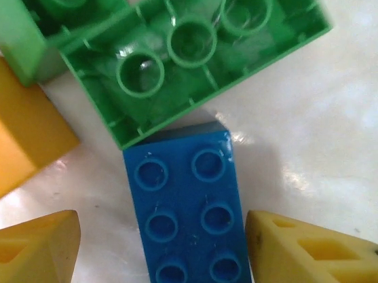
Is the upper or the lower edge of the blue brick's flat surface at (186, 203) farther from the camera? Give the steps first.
Normal (right, down, forward): (0.04, 0.22, -0.97)
Result: Lower
